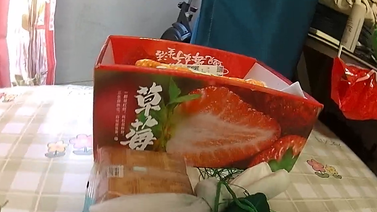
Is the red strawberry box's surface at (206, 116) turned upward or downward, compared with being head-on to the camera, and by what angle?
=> Down by 28°
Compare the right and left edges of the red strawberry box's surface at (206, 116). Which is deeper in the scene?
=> Right
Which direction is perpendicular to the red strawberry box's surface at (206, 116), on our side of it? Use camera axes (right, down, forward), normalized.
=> [0.21, 0.42, -0.88]
